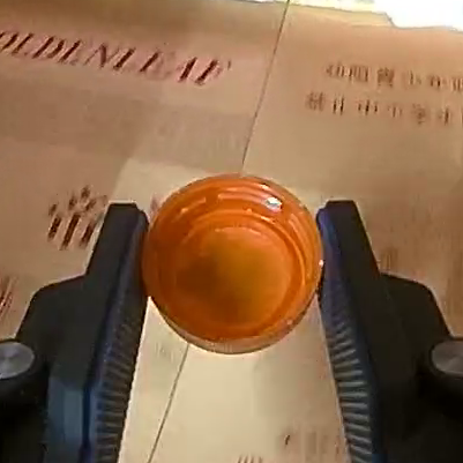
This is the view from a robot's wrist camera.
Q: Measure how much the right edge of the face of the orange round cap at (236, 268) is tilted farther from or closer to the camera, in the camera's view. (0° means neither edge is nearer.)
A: 4° closer to the camera
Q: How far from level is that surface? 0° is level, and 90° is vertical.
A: 22°
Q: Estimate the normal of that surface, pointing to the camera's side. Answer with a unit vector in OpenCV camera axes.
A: (-0.08, -0.04, -1.00)
